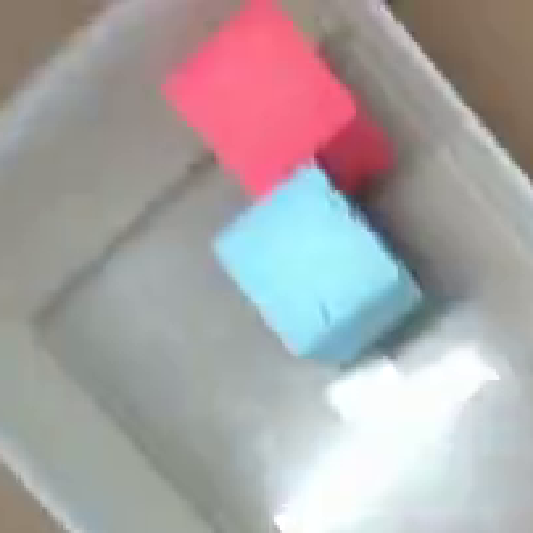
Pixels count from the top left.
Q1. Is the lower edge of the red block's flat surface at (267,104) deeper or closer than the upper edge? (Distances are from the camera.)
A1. Closer.

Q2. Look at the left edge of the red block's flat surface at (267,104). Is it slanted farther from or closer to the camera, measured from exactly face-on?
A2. Farther from the camera.

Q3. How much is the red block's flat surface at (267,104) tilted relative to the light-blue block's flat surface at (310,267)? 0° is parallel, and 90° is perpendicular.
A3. 0 degrees.

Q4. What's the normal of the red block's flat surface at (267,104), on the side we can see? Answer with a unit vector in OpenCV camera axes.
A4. x=-0.33, y=-0.16, z=-0.93

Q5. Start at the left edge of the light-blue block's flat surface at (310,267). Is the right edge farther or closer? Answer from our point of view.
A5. Closer.

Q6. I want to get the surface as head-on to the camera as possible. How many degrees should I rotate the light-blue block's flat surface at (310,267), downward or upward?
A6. Turn it downward by 10 degrees.

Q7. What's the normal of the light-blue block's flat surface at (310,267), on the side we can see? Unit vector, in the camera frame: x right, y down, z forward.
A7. x=-0.33, y=-0.16, z=-0.93

